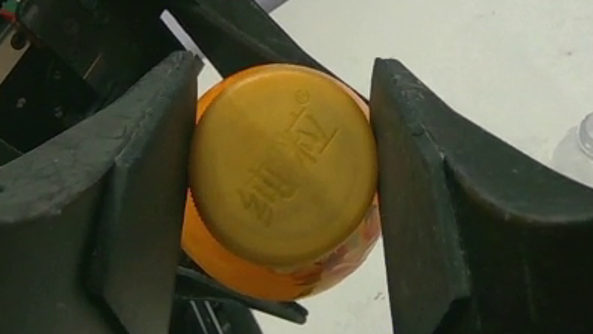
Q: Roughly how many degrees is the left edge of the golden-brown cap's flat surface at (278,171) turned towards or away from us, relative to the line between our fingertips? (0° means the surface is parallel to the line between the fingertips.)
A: 2° towards
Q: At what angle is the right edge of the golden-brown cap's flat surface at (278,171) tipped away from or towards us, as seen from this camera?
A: 1° away
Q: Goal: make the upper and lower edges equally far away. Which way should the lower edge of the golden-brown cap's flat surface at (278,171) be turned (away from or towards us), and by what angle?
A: 0°
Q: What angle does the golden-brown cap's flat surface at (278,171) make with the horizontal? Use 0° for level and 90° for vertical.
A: 31°
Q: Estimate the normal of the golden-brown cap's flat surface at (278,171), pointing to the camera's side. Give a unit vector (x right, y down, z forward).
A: x=0.04, y=-0.01, z=-1.00
